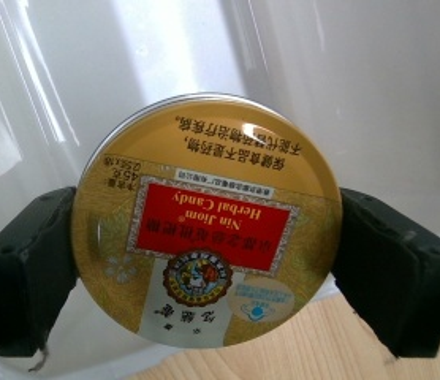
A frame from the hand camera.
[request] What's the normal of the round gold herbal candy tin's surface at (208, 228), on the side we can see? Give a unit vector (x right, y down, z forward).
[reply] x=0.15, y=0.30, z=-0.94
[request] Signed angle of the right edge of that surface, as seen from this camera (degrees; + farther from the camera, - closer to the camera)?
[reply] 7
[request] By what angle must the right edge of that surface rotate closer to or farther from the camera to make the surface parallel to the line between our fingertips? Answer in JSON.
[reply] {"turn": "closer", "degrees": 1}
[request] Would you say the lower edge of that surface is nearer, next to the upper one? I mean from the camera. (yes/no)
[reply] no
